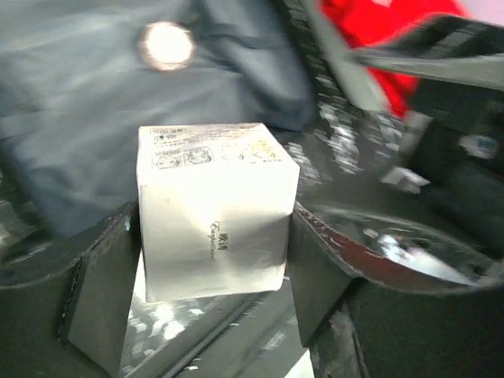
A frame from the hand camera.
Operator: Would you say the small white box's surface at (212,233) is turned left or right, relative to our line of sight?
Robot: Right
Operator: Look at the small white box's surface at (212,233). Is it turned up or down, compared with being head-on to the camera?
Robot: Down
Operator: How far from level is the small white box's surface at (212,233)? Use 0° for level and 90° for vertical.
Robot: 37 deg
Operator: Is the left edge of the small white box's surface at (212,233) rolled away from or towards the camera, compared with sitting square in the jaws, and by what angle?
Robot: Towards by 8 deg
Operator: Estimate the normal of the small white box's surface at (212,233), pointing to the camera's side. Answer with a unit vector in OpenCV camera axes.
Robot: (0.22, 0.47, -0.85)
